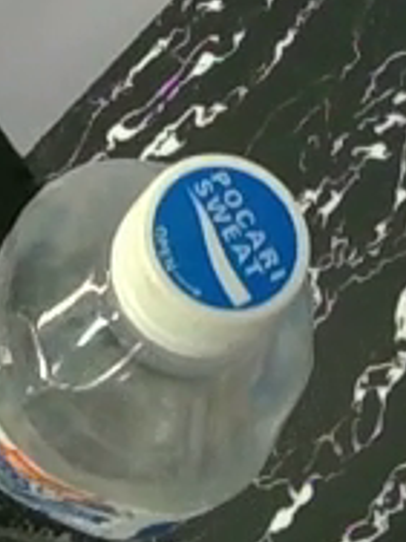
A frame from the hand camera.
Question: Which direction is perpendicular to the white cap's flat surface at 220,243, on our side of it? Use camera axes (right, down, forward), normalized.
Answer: x=0.21, y=-0.26, z=-0.94

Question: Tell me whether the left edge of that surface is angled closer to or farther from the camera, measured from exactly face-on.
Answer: Closer

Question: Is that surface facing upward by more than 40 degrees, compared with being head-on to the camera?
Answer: No

